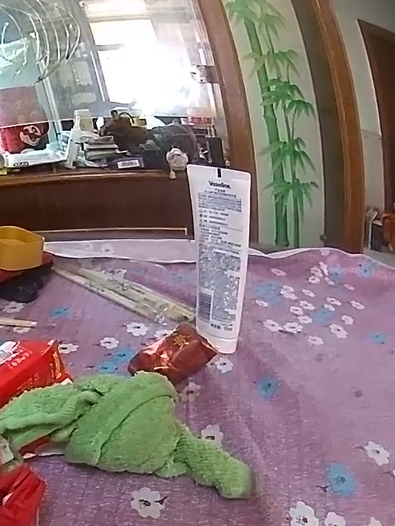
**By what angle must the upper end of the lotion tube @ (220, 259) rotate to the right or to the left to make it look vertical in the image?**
Turn it 1 degree right

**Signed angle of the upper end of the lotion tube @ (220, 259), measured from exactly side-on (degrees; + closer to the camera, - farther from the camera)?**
11

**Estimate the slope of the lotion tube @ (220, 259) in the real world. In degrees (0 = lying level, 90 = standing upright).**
83 degrees

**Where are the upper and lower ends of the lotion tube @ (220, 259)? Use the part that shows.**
(214, 165) and (217, 353)

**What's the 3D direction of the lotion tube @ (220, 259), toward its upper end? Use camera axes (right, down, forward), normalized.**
(0.03, -0.98, -0.19)

